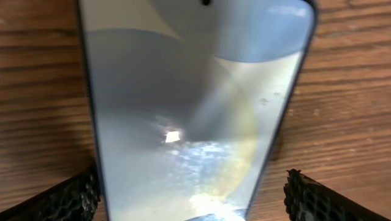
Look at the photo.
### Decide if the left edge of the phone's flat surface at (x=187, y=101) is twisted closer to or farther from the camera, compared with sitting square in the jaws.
Closer.

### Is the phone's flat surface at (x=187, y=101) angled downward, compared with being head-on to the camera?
Yes.

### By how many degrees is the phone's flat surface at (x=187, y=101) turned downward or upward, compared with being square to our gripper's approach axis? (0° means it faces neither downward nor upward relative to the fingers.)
Down by 2 deg.

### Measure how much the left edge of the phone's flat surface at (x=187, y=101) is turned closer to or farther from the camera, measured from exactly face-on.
Closer by 6 deg.

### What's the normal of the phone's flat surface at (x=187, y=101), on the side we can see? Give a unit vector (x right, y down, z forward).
[0.14, 0.47, -0.87]

